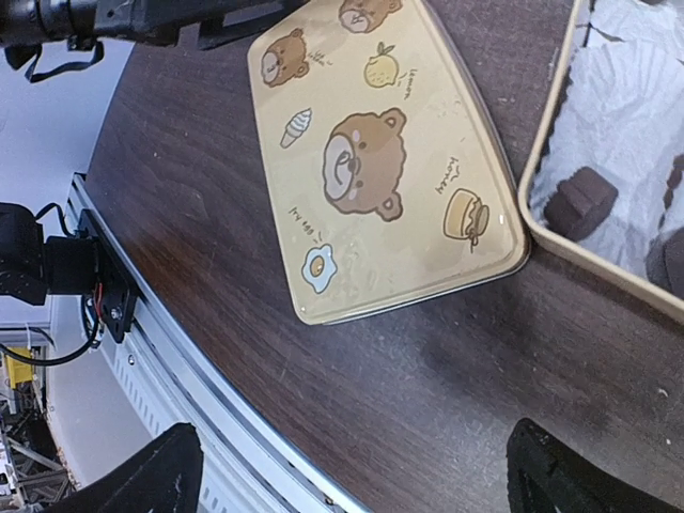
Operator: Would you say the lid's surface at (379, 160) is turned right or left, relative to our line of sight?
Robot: Left.
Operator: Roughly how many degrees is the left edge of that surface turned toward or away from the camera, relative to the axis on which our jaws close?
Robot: 31 degrees away.
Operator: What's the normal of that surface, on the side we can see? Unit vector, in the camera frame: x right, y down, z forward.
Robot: (-0.54, -0.05, -0.84)
